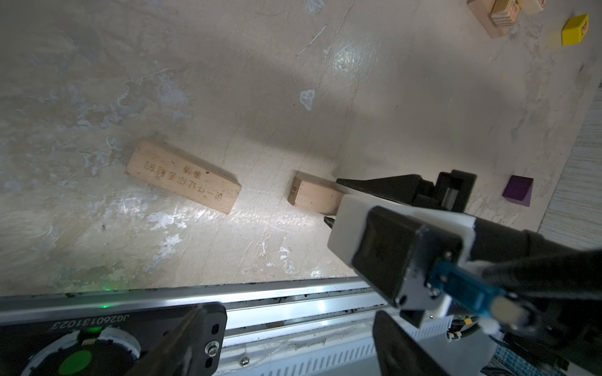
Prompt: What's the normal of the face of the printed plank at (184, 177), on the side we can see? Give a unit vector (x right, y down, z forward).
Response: (0.46, 0.27, -0.85)

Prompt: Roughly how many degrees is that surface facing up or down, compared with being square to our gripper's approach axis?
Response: 11° up

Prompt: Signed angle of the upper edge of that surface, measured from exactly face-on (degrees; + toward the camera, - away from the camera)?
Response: 13

